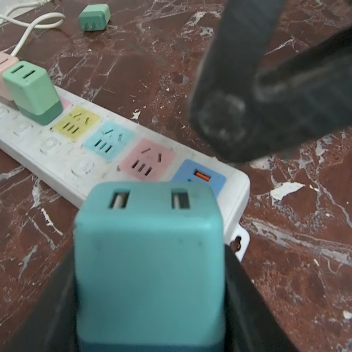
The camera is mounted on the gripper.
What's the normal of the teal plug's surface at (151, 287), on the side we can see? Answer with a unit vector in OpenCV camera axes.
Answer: (-0.01, 0.29, -0.96)
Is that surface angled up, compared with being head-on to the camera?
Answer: No.
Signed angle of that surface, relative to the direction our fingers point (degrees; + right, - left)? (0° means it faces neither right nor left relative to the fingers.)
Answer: -5
